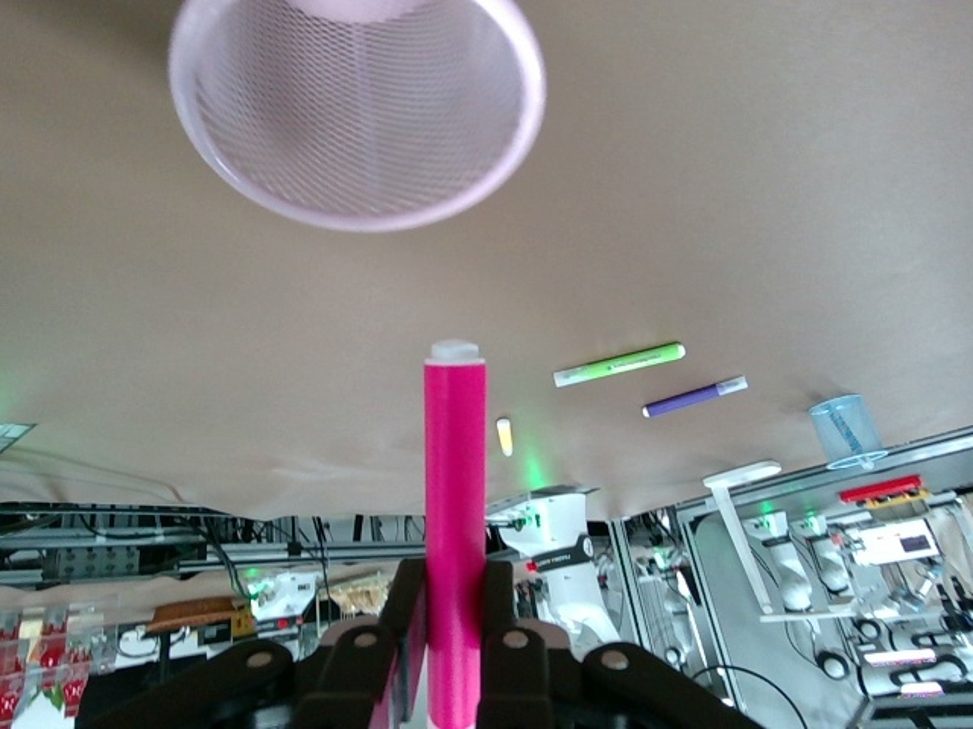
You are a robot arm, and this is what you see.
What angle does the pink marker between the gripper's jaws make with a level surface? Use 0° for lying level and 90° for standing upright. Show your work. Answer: Ends: upper (x=456, y=340); lower (x=453, y=728)
Axis, lower to upper (right, down, forward): [0.02, -0.99, -0.15]
Up: [0.17, 0.90, -0.40]
Result: 56°
